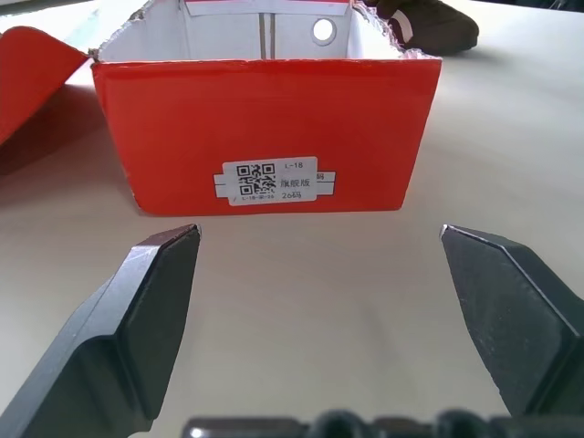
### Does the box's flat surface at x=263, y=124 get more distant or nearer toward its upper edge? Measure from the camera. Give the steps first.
Normal (right, down, forward): x=0.05, y=0.69, z=-0.72
Result: nearer

